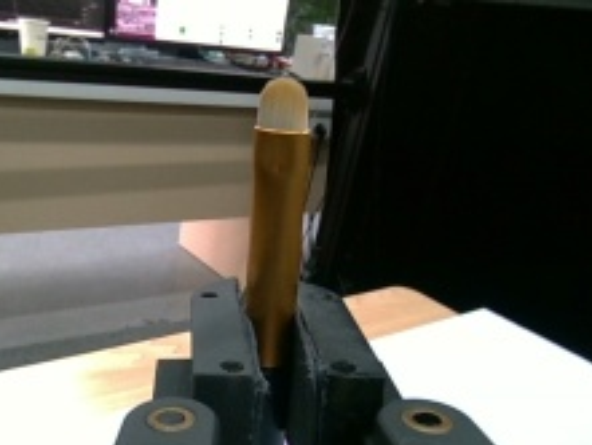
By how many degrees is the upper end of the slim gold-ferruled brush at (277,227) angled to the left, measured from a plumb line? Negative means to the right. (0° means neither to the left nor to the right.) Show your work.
Ends: upper (288,79); lower (267,366)
Axis, lower to upper (right, down, forward): x=0.07, y=-0.98, z=-0.18
Up: x=0.19, y=-0.93, z=-0.31
Result: 7
